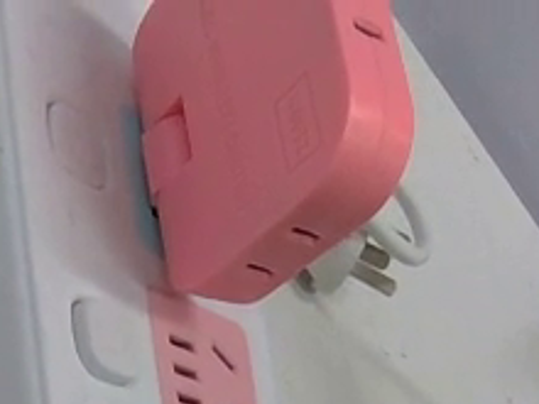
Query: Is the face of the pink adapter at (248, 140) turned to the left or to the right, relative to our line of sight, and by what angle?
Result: 47° left.
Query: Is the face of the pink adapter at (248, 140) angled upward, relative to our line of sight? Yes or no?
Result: Yes.
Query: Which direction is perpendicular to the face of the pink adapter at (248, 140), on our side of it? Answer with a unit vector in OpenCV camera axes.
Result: x=-0.70, y=-0.19, z=-0.69
